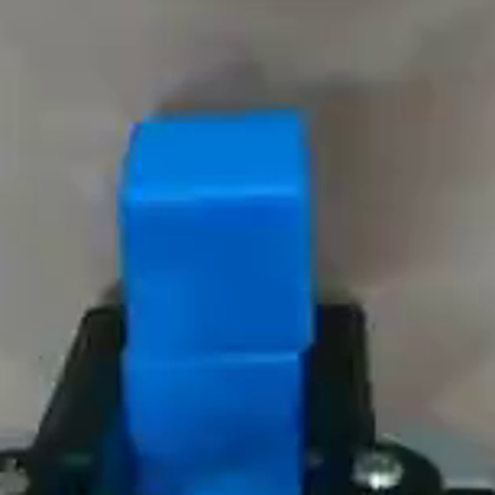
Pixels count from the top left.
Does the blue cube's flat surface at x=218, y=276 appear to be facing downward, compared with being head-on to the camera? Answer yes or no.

Yes

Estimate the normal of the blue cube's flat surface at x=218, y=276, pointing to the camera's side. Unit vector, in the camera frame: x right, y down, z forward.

x=0.02, y=0.44, z=-0.90

